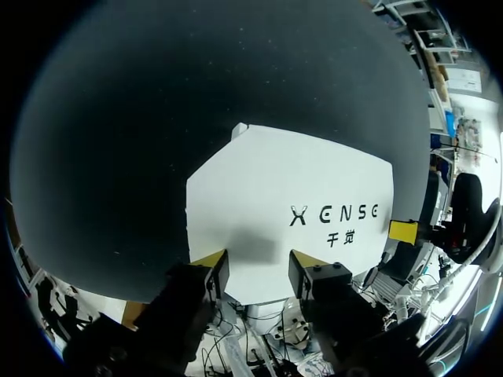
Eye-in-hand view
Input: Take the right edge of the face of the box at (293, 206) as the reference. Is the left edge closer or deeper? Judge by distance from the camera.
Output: Closer
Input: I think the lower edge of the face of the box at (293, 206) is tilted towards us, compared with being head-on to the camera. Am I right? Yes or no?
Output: No
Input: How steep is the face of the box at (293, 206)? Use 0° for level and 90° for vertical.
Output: 6°
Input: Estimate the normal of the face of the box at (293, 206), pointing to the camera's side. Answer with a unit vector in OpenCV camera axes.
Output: x=0.28, y=0.10, z=-0.96
